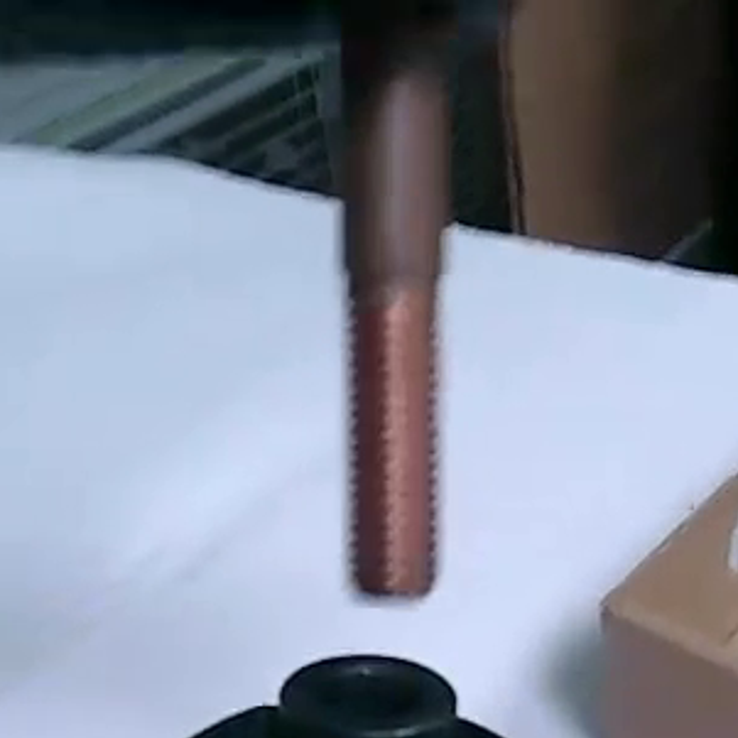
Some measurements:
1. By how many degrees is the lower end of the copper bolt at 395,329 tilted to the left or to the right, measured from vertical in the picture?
0 degrees.
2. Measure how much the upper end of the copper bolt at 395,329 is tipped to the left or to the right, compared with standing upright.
7 degrees to the right.
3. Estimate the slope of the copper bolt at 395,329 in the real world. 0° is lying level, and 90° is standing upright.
70 degrees.
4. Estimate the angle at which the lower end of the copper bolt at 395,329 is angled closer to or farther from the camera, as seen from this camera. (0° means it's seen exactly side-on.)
9 degrees farther from the camera.
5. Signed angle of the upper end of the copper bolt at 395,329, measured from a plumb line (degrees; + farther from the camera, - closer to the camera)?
19
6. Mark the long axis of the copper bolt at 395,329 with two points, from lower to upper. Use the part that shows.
395,597 and 396,25
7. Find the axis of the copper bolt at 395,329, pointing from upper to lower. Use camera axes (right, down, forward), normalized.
[0.01, 0.98, 0.18]
